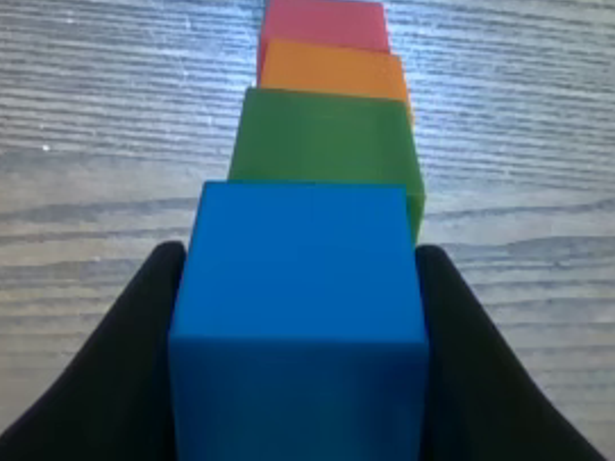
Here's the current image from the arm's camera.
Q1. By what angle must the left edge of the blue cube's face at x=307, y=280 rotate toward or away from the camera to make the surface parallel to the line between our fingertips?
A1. Turn it away from the camera by 1°

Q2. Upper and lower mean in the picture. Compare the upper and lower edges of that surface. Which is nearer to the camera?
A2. Lower

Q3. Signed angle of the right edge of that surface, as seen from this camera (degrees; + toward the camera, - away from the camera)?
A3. -3

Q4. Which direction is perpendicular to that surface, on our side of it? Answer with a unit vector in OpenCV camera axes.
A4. [0.04, -0.69, -0.72]

